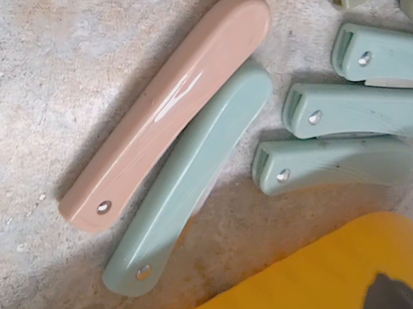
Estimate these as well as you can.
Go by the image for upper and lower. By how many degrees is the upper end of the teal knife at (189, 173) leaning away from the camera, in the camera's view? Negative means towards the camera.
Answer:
-15
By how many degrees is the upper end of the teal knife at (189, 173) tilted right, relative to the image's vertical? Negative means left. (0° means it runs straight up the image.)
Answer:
32
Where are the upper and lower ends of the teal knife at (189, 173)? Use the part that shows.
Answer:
(257, 63) and (115, 294)
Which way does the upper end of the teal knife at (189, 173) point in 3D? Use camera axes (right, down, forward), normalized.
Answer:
[0.56, -0.81, -0.20]
